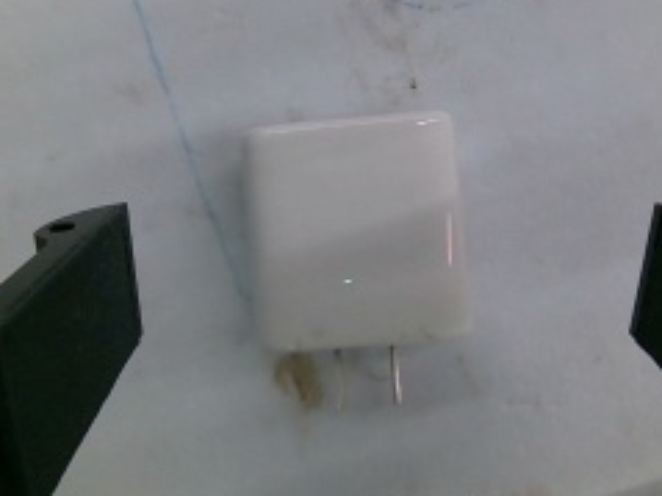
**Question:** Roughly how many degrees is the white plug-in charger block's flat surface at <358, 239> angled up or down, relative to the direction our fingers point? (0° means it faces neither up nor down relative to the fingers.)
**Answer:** 21° up

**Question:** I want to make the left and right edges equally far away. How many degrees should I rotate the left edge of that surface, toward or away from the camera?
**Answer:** 0°

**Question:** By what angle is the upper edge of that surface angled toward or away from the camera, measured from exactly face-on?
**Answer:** 2° away

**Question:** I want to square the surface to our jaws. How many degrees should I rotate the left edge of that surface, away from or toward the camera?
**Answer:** turn it 2° toward the camera

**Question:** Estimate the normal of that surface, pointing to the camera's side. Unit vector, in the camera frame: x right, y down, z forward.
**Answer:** [-0.04, -0.02, -1.00]

